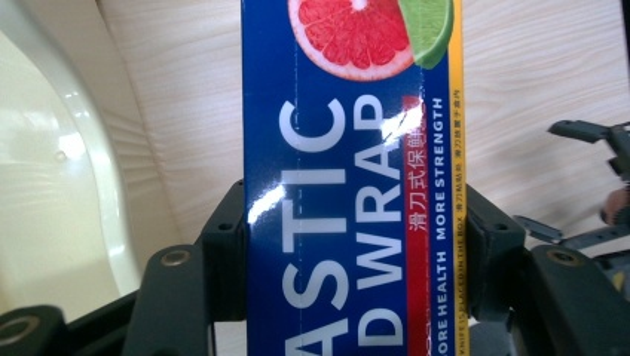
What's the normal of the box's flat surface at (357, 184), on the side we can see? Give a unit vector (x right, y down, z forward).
x=0.03, y=-0.01, z=-1.00

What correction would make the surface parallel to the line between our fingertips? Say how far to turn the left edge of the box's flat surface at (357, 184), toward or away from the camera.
Turn it 2 degrees away from the camera.

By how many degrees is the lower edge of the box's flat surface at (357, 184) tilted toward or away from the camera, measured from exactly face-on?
0 degrees.

